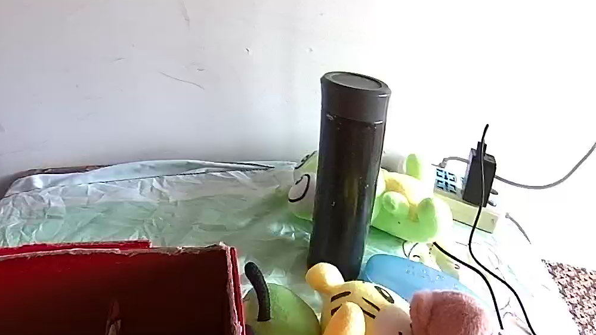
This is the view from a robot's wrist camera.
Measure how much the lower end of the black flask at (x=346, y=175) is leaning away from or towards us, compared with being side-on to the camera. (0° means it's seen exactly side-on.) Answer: 28 degrees away from us
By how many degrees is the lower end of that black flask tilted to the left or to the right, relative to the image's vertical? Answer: 7 degrees to the left
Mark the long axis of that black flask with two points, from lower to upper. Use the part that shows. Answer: (x=331, y=277) and (x=354, y=73)
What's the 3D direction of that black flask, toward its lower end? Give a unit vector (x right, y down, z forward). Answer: x=-0.07, y=0.90, z=0.44
